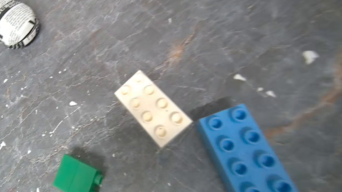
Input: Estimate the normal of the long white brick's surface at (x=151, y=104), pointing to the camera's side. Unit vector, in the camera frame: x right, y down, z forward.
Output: [0.02, -0.34, -0.94]
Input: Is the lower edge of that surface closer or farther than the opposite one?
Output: Closer.
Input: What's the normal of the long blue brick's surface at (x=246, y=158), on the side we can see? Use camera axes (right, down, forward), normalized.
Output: [0.00, -0.33, -0.94]
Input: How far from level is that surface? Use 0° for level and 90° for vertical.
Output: 2°.
